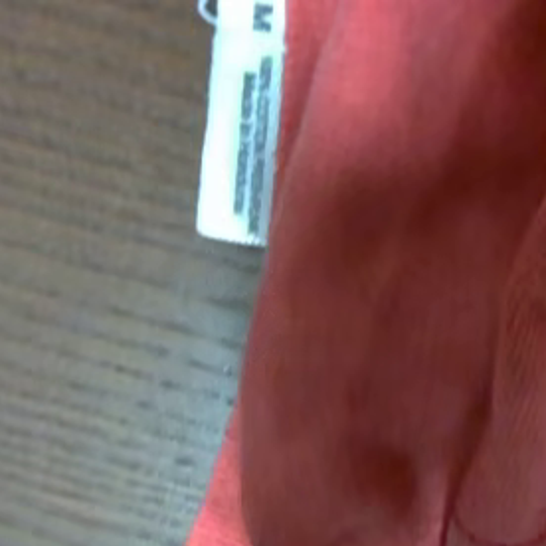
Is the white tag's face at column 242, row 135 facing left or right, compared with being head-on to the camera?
left
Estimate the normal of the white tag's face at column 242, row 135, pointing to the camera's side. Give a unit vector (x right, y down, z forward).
x=-0.39, y=0.19, z=-0.90
